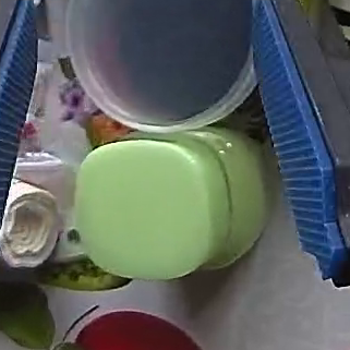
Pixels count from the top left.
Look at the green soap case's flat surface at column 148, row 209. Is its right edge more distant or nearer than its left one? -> nearer
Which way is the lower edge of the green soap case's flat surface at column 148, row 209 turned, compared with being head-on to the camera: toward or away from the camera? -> away
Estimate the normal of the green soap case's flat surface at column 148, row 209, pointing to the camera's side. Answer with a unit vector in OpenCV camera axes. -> (-0.41, 0.11, -0.91)
